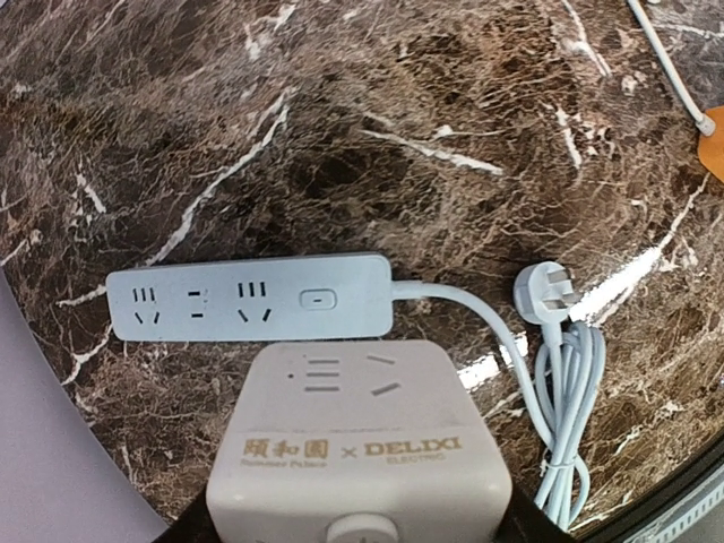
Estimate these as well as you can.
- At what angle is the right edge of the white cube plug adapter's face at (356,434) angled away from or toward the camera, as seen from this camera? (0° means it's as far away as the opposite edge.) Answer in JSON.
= {"direction": "away", "degrees": 1}
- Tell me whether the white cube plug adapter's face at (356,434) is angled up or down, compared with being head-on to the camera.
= up
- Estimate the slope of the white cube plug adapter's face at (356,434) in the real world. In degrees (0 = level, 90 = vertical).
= 84 degrees
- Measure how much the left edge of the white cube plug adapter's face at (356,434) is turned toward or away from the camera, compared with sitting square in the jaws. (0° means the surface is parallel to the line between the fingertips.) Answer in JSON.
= {"direction": "toward", "degrees": 2}
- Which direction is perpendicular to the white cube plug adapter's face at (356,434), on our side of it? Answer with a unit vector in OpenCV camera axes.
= [0.01, -0.96, -0.26]
